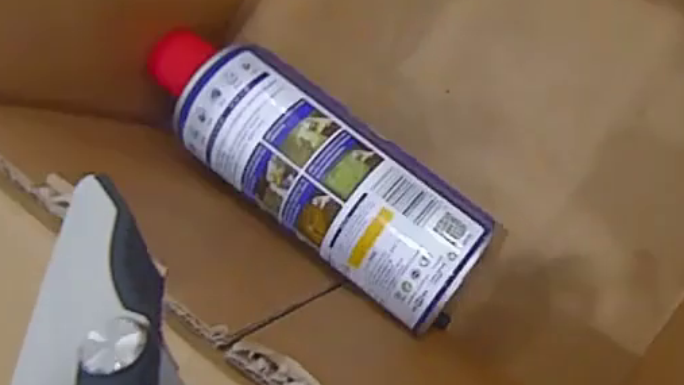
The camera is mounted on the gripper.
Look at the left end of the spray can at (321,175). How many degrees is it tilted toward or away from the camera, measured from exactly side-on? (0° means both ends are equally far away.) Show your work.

Ends: left (162,46); right (468,294)
Axis, right to left (right, down, forward): [-0.75, -0.61, 0.25]
Result: 18° away.

